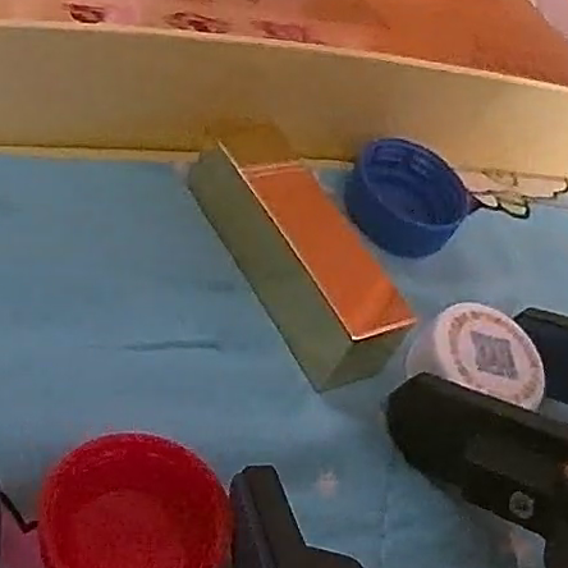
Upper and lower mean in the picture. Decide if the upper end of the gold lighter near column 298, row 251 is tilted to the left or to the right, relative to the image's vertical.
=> To the left.
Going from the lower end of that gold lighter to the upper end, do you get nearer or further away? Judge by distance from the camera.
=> Further away.
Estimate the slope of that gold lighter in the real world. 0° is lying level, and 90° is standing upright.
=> 1 degree.
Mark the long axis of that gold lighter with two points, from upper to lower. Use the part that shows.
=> column 218, row 131 and column 374, row 373
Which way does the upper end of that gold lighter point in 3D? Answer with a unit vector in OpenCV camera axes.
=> (-0.47, -0.77, 0.44)
